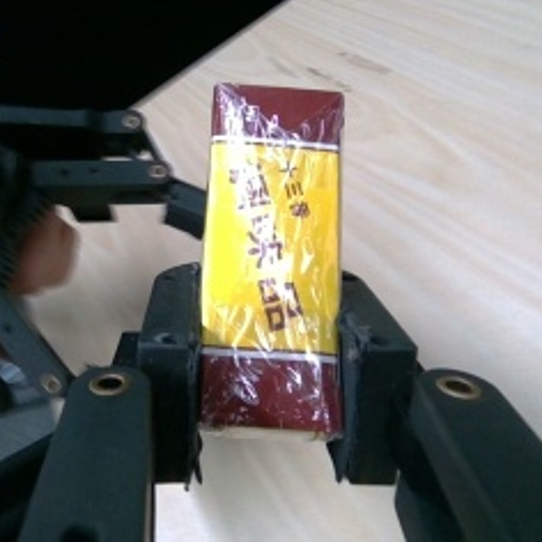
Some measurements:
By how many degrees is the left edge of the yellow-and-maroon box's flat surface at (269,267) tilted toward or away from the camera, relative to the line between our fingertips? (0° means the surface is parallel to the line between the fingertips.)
away from the camera by 3°
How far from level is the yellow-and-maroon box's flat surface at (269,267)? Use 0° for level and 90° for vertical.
34°
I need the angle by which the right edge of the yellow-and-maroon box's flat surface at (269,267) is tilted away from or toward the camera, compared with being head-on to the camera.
away from the camera by 5°
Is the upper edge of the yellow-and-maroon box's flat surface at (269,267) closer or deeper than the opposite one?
deeper
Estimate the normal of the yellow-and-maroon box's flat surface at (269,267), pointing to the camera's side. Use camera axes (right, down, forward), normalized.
(0.09, -0.22, -0.97)
